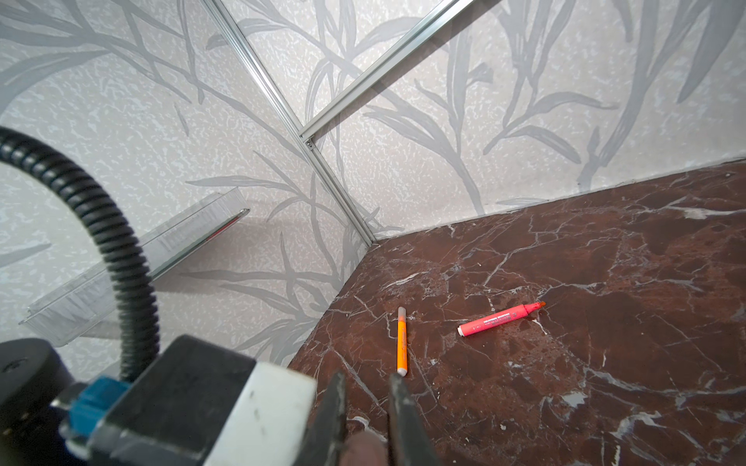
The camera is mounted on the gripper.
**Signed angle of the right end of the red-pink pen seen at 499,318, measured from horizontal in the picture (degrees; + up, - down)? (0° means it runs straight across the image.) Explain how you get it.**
Ends: right 545,303; left 458,332
Result: 19

